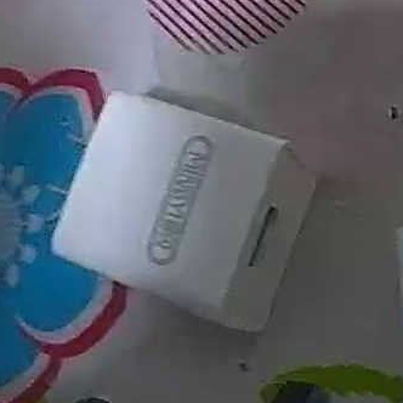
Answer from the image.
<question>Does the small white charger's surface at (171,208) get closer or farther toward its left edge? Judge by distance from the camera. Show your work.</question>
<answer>Normal (right, down, forward): [-0.41, -0.23, -0.88]
Result: Farther</answer>
